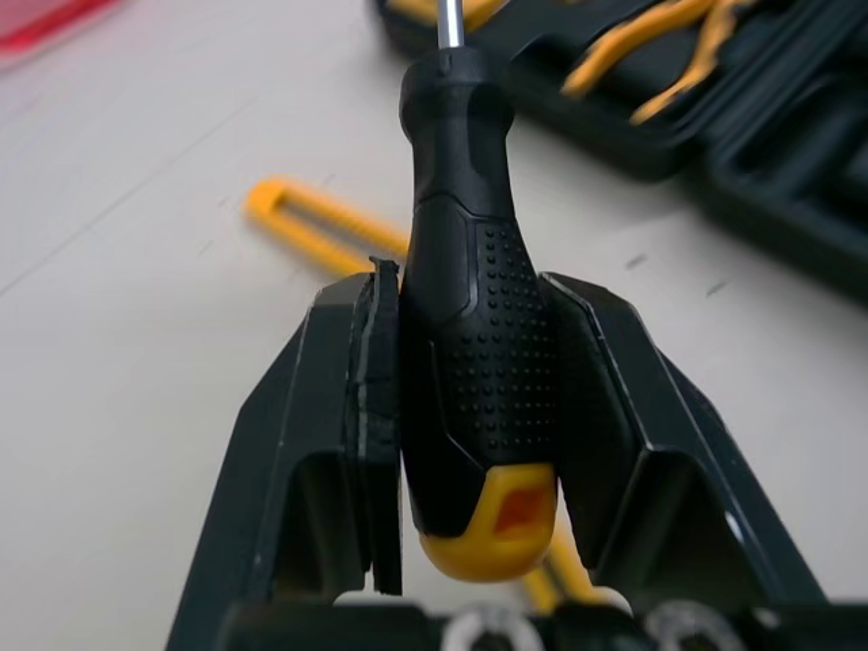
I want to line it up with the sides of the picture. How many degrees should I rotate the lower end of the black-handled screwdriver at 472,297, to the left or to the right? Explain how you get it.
Ends: lower 503,580; upper 439,0
Result: Turn it left by 6 degrees.

